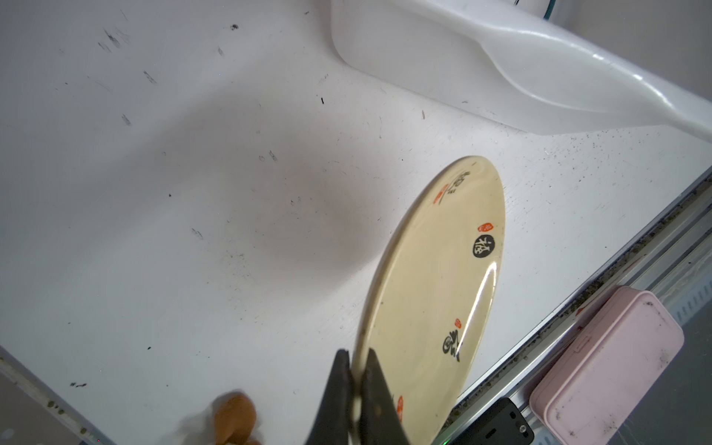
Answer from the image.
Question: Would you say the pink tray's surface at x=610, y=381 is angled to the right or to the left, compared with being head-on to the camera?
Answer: Right

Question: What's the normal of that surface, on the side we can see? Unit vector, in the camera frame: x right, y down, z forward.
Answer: x=0.10, y=-0.01, z=-0.99

